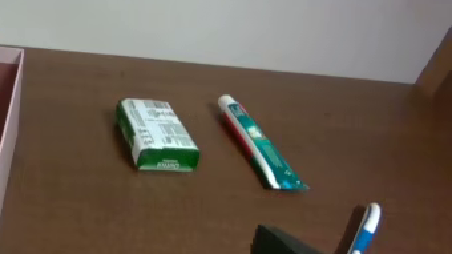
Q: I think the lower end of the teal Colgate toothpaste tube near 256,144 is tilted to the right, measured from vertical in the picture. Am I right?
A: yes
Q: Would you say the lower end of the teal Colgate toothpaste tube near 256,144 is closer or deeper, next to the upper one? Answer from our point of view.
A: closer
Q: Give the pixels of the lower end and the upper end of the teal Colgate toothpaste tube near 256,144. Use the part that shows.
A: 292,196 and 222,96
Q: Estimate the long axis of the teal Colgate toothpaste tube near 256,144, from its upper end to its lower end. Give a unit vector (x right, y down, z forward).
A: (0.36, 0.62, -0.70)
